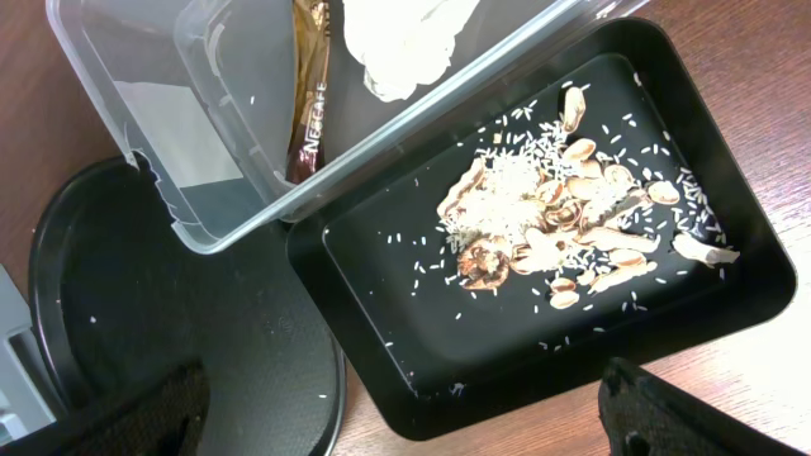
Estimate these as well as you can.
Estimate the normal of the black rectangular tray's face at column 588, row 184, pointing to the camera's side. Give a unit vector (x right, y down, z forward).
x=-0.29, y=0.20, z=-0.94

